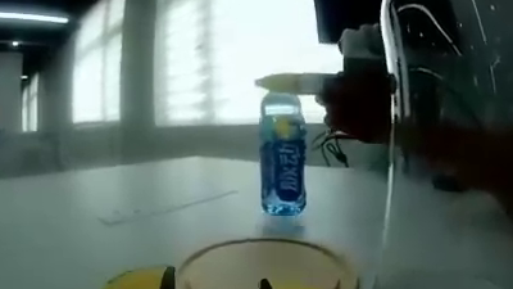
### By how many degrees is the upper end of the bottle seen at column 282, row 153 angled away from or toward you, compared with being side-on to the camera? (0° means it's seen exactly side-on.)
toward me by 5°

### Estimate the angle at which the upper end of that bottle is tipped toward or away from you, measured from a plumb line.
0°

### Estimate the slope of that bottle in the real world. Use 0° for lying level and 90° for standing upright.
90°

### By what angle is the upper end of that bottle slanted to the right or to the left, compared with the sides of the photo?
0°

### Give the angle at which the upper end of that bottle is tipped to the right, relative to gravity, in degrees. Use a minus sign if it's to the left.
0

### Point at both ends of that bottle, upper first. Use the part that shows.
column 281, row 92 and column 281, row 215

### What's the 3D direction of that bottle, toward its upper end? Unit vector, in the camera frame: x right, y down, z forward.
x=-0.02, y=-1.00, z=-0.05

